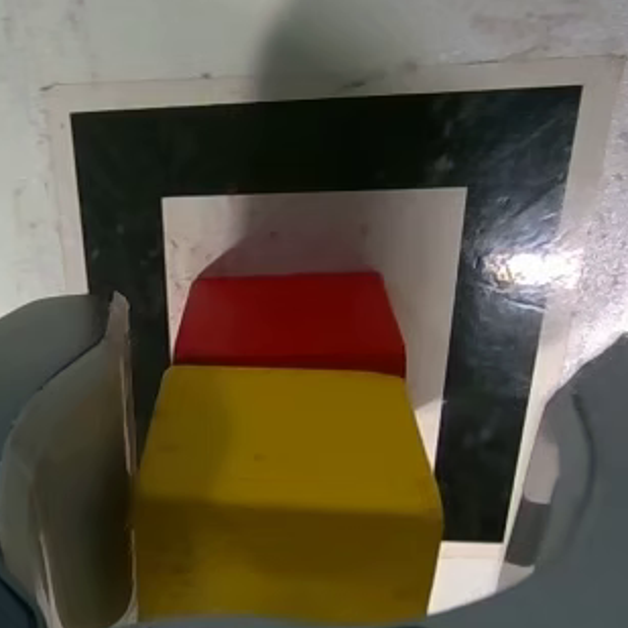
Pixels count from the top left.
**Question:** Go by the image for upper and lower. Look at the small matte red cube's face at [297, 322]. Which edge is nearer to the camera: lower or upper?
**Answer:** lower

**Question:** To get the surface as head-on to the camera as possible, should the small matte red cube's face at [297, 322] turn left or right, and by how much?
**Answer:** 0 deg

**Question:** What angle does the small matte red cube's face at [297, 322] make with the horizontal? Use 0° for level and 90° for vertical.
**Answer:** 90 deg

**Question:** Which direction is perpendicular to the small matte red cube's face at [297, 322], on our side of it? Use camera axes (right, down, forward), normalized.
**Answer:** [0.01, -0.92, -0.39]

